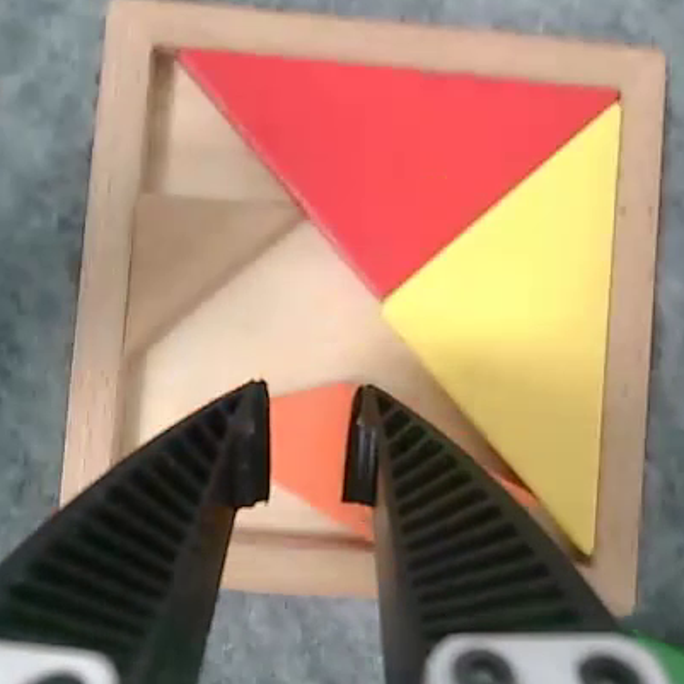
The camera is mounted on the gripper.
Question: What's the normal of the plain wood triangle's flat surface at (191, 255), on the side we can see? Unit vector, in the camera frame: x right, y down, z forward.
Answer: x=0.12, y=0.01, z=-0.99

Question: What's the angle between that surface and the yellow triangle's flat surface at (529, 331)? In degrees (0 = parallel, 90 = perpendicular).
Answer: 3°.

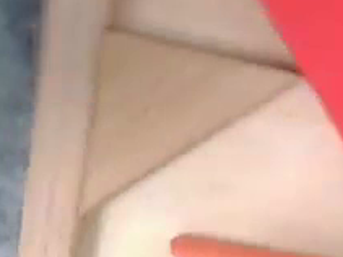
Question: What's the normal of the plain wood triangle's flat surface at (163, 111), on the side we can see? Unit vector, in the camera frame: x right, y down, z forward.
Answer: x=-0.03, y=0.22, z=-0.98

